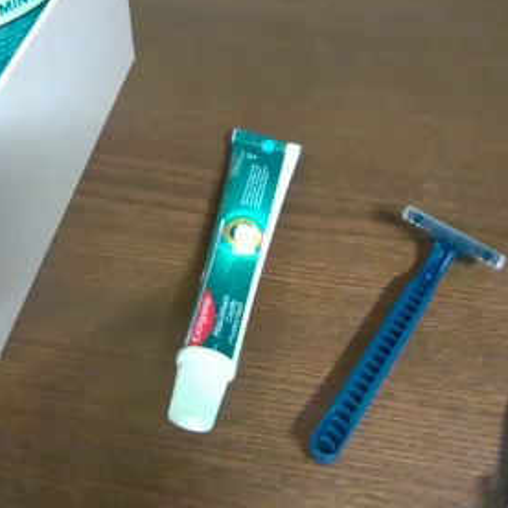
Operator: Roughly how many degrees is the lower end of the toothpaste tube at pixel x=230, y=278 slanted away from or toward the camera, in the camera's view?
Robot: 36 degrees toward the camera
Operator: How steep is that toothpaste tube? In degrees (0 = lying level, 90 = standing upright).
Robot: 2 degrees
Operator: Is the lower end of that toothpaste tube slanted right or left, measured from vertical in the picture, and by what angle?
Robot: 16 degrees left
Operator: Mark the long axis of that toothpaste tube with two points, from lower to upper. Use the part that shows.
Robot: x=187, y=429 and x=271, y=137
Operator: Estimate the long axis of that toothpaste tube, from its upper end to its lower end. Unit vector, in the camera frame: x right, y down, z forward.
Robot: x=-0.21, y=0.78, z=-0.59
